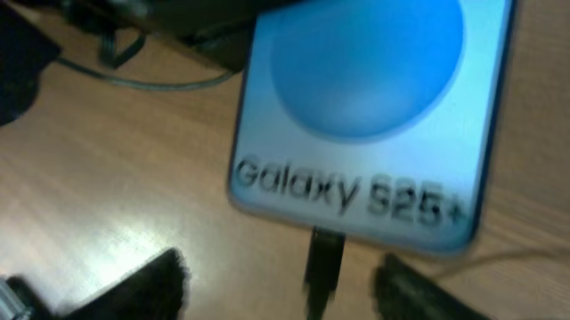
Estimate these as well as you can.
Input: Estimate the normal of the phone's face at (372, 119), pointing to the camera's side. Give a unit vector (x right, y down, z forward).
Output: [-0.39, -0.07, -0.92]
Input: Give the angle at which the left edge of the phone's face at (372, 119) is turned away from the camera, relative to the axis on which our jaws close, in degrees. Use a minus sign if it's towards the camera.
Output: 23
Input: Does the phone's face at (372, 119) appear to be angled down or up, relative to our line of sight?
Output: Up
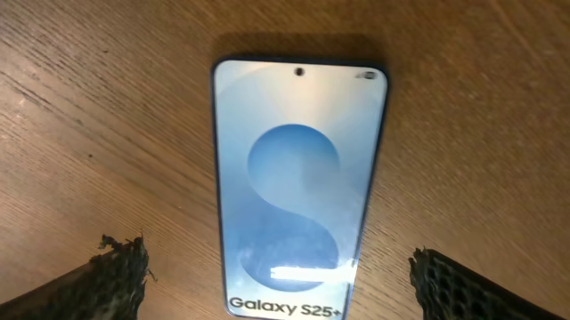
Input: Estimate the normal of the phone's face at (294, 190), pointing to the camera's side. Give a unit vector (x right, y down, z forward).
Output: [-0.07, 0.37, -0.93]
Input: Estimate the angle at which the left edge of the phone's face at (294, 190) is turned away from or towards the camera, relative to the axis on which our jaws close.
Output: 4° away
